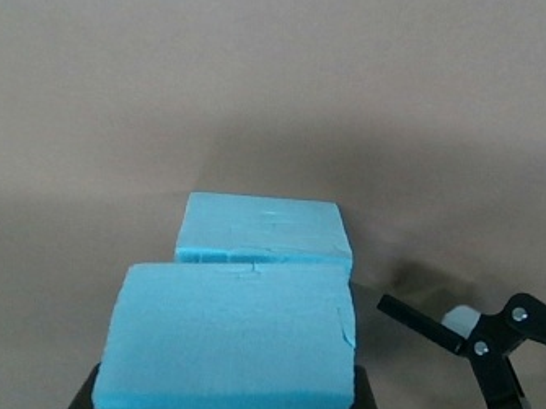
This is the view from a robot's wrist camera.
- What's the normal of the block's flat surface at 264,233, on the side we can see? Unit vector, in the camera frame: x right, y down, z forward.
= x=0.06, y=-0.93, z=-0.36
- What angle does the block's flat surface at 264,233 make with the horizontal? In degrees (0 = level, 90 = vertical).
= 89°
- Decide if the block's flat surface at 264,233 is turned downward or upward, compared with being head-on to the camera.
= Up
